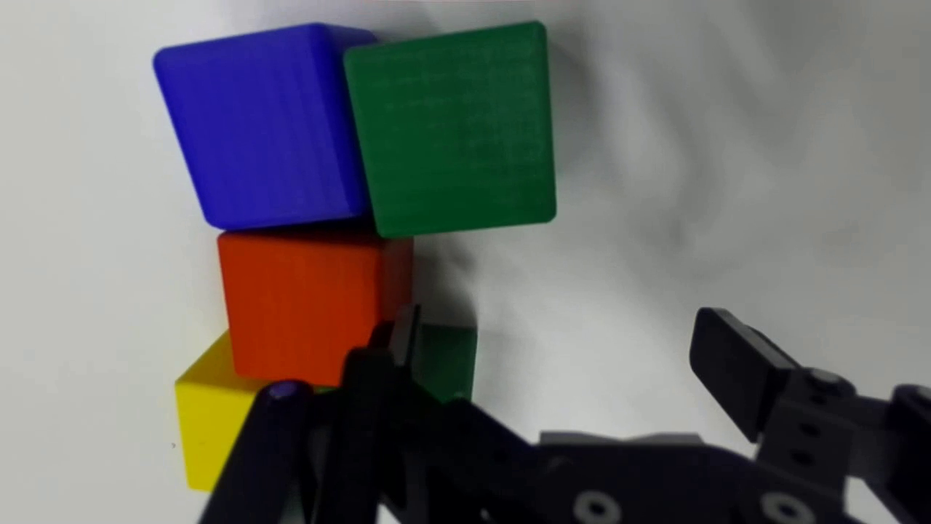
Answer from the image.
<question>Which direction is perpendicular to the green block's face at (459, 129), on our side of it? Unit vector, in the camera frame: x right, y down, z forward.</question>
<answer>x=-0.08, y=0.40, z=-0.91</answer>
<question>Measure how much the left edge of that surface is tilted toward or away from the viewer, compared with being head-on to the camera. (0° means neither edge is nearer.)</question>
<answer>Away from the viewer by 5°.</answer>
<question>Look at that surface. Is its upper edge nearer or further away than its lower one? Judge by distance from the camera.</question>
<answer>Nearer.</answer>
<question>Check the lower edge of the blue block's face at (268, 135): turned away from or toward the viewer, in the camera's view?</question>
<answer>Away from the viewer.</answer>
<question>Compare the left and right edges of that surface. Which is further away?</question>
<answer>The left edge.</answer>
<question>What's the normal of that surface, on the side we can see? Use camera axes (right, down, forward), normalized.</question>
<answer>x=-0.08, y=0.40, z=-0.91</answer>
